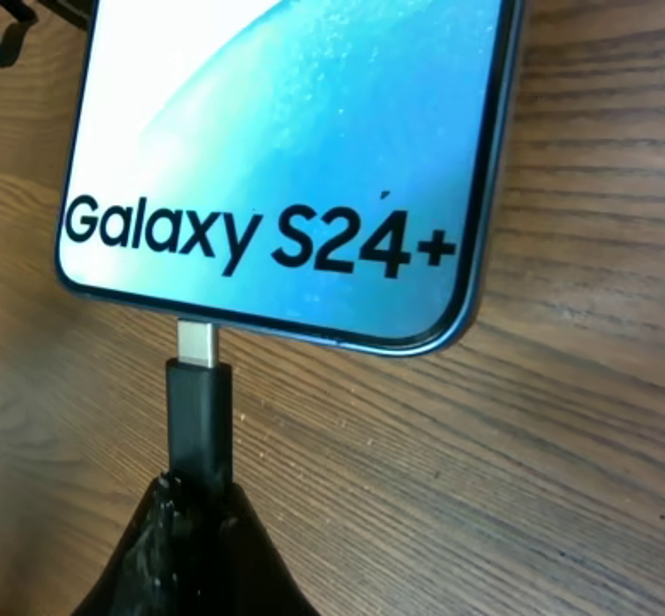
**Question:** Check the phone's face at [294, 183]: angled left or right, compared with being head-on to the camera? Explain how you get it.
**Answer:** Normal (right, down, forward): x=-0.25, y=-0.07, z=-0.97
Result: Left

